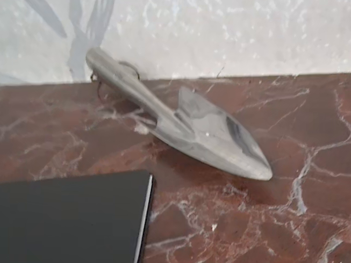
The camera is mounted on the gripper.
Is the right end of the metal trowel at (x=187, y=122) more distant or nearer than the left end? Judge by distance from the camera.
nearer
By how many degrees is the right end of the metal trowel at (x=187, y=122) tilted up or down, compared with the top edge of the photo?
down by 32 degrees
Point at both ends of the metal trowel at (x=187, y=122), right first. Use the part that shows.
(x=272, y=175) and (x=84, y=58)
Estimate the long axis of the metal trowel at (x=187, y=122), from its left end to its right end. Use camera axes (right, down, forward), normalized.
(0.56, 0.34, -0.76)
